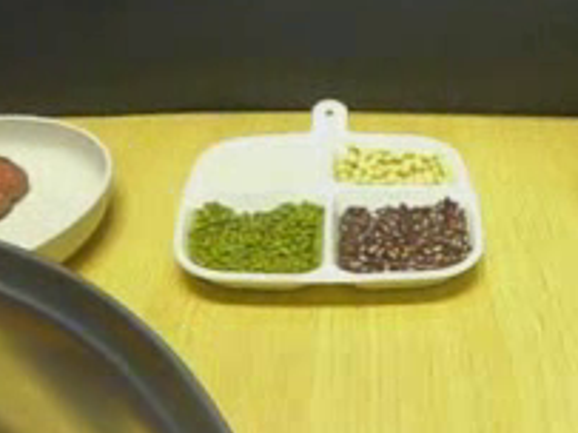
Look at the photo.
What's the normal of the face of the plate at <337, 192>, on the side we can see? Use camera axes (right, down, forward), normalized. (-0.05, -0.83, -0.56)
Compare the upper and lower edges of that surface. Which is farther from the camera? upper
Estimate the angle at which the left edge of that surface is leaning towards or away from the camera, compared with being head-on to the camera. away by 2 degrees
